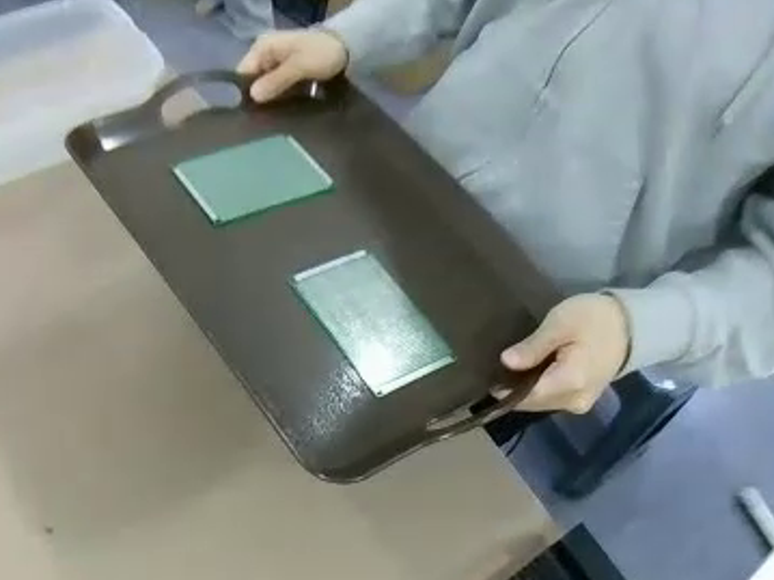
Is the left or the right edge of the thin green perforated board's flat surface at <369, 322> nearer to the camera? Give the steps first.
Normal (right, down, forward): x=0.26, y=-0.64, z=-0.73
Result: Left

